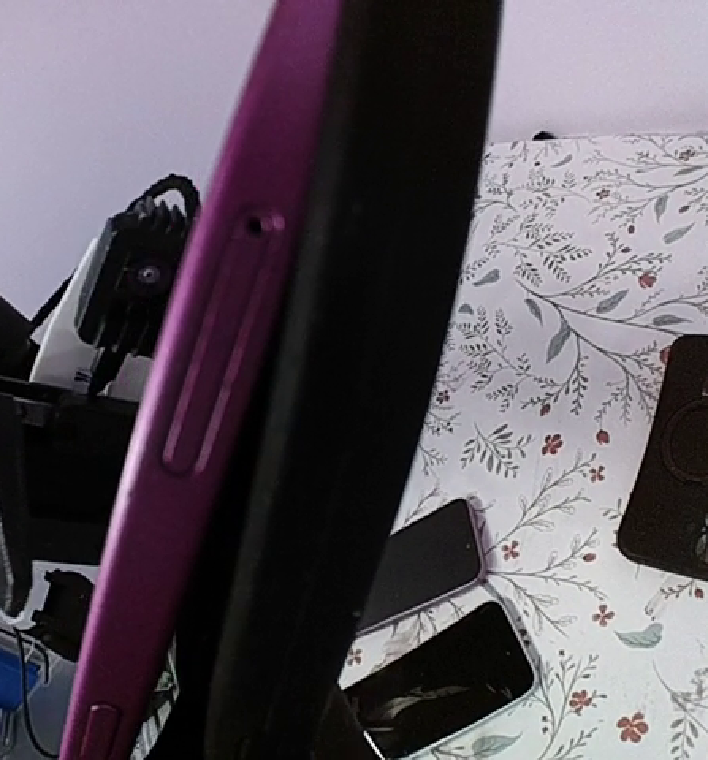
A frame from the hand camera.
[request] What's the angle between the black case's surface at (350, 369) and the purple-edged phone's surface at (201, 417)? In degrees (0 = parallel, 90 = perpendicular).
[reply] 3°.
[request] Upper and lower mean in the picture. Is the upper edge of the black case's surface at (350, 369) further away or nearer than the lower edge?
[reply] Nearer.
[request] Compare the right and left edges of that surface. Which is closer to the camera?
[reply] The left edge.
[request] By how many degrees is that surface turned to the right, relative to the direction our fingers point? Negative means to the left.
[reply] -1
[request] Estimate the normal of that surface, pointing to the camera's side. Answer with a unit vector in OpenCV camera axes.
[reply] [0.16, 0.19, -0.97]
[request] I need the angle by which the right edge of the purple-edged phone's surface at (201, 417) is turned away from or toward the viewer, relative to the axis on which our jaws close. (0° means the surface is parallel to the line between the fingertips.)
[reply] Toward the viewer by 4°.
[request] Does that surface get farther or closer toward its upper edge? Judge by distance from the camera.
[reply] Closer.
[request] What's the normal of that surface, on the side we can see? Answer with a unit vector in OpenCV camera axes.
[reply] [0.12, 0.21, -0.97]
